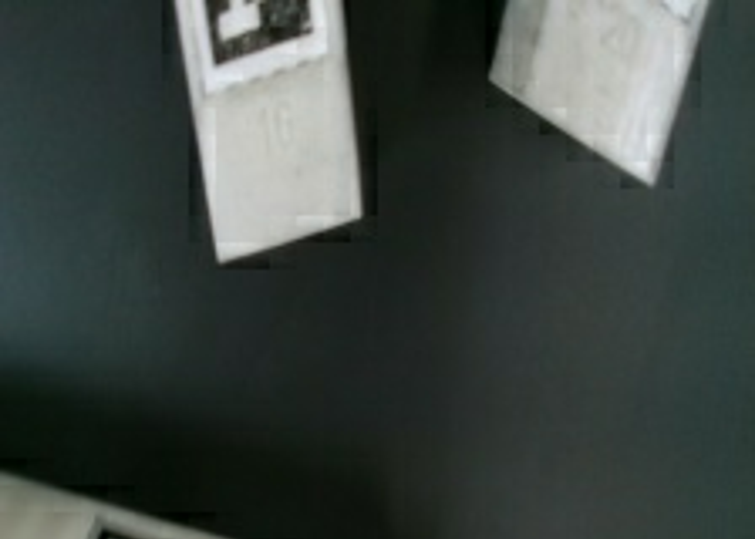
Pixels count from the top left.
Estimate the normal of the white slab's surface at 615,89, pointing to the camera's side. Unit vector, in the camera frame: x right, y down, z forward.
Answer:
(0.05, 0.25, -0.97)
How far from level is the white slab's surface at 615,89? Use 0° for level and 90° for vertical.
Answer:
0 degrees
